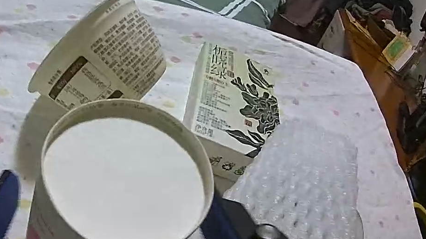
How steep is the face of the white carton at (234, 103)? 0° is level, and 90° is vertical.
1 degree
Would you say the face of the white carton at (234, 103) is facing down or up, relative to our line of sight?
up
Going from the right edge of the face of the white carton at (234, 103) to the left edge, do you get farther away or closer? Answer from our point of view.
closer
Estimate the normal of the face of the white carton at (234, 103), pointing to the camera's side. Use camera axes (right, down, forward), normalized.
(0.42, -0.62, -0.66)
